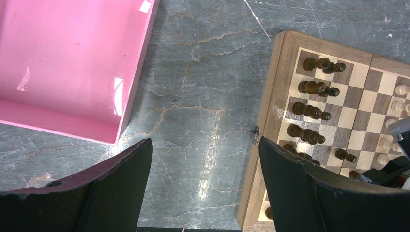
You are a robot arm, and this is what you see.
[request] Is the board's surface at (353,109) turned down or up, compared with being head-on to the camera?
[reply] down
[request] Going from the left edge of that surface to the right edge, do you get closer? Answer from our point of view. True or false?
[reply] false
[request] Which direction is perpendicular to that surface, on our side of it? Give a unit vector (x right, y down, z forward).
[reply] x=0.21, y=0.17, z=-0.96
